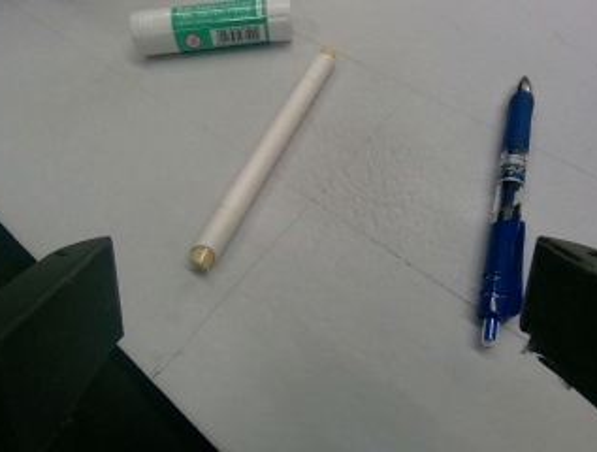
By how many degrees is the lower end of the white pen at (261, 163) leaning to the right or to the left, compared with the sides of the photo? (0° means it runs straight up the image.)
32° left.

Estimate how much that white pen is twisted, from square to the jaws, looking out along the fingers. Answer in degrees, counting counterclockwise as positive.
-34

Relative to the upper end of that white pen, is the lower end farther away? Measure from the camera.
No.

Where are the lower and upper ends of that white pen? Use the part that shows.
(194, 269) and (331, 50)

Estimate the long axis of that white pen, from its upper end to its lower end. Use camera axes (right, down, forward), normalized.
x=-0.43, y=0.81, z=-0.41

